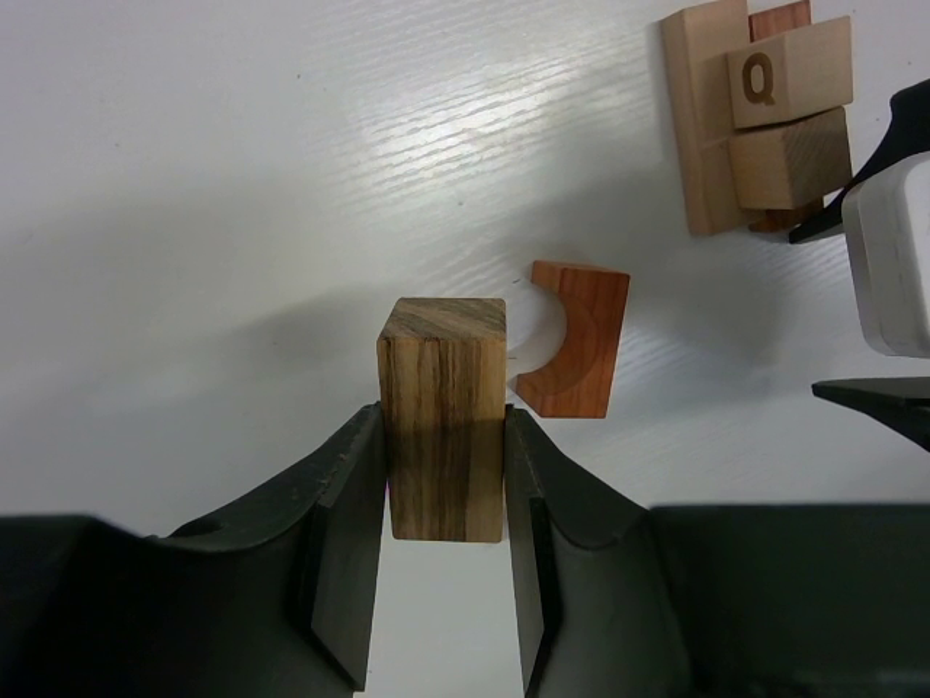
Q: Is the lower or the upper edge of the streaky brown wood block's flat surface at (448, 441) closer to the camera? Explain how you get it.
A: Normal (right, down, forward): (-0.05, 0.40, -0.92)
Result: the upper edge
